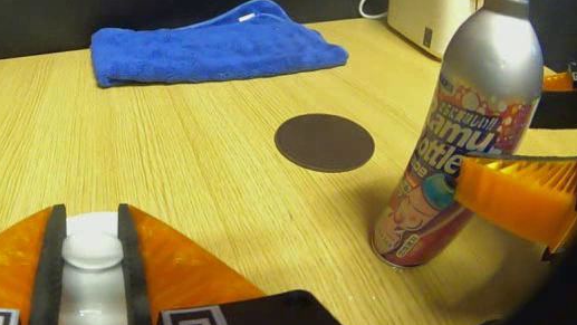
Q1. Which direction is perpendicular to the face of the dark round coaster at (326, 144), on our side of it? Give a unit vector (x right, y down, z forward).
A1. x=0.12, y=-0.75, z=-0.65

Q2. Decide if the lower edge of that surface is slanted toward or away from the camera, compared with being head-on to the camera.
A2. toward the camera

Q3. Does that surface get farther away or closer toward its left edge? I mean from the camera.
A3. closer

